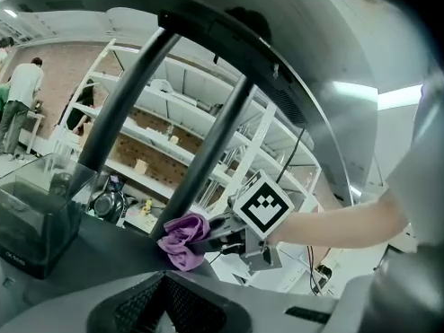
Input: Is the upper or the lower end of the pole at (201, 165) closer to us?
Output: lower
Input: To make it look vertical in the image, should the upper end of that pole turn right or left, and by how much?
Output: turn it left by 31°
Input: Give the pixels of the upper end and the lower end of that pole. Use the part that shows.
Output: (251, 78) and (154, 239)
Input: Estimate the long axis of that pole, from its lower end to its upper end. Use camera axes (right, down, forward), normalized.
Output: (0.50, -0.84, 0.22)
